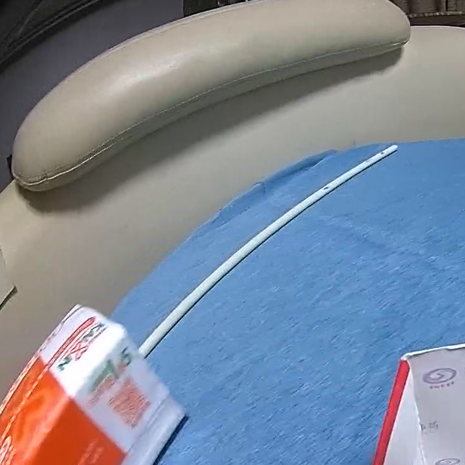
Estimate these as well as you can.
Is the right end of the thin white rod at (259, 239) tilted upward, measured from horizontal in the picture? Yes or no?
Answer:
Yes
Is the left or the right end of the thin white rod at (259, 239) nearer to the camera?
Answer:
Left
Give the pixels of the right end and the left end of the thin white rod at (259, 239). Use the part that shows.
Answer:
(397, 146) and (141, 354)
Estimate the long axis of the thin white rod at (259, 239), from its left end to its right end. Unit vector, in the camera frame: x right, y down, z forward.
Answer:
[0.71, -0.51, 0.48]
